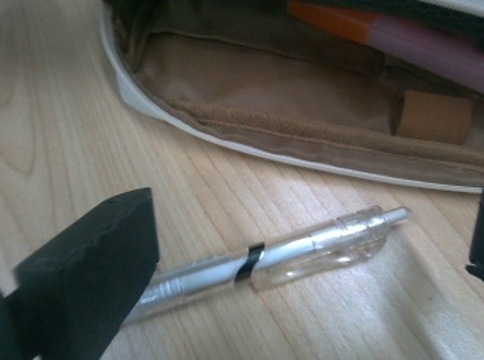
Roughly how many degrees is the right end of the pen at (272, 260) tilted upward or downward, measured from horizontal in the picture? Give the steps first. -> Ends: right (411, 221); left (121, 302)
Result: upward by 15 degrees
